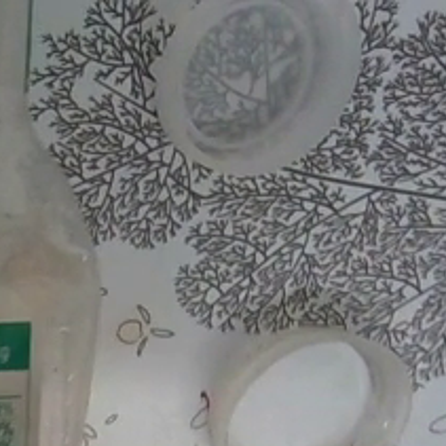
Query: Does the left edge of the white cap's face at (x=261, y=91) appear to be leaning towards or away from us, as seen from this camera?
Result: towards
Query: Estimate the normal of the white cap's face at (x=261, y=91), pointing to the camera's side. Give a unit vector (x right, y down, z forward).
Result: [0.41, 0.21, -0.89]
